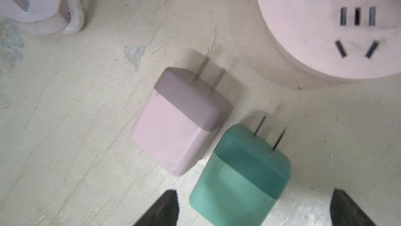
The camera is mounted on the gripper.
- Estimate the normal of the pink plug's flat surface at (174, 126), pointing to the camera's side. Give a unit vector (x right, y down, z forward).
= x=-0.42, y=0.13, z=-0.90
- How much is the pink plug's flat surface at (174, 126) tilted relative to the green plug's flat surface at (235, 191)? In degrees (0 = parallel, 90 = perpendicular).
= 1°
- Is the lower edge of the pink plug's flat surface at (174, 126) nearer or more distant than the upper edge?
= more distant
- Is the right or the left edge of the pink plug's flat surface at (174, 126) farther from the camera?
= the left edge
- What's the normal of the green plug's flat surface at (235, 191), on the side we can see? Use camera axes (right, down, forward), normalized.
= x=-0.41, y=0.14, z=-0.90
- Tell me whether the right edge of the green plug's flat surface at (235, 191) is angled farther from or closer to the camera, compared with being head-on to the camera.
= closer to the camera
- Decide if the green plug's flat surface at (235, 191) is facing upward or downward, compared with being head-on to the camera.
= downward
